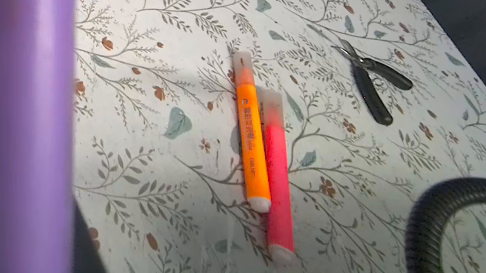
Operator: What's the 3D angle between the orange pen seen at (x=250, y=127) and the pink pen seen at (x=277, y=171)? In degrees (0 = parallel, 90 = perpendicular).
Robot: 6 deg
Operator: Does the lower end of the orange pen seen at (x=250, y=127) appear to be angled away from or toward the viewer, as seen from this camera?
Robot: toward
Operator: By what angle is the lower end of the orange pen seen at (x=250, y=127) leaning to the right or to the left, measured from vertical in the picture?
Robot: 7 deg right
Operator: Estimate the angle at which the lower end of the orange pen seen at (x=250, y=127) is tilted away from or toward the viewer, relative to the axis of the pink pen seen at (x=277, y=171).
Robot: 5 deg away
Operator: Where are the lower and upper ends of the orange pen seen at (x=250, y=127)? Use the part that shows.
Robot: (x=260, y=212) and (x=241, y=50)
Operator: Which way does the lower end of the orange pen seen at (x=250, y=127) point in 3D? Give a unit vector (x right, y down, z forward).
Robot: x=0.01, y=0.87, z=-0.50
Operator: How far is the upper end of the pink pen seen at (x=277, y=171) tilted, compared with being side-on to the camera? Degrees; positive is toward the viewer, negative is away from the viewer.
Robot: -32
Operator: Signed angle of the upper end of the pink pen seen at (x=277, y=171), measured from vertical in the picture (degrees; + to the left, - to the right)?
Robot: 4
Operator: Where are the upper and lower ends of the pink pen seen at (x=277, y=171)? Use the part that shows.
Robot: (x=270, y=89) and (x=284, y=265)
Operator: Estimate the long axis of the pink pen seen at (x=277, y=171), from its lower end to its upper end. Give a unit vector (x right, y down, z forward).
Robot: x=0.06, y=-0.82, z=0.57
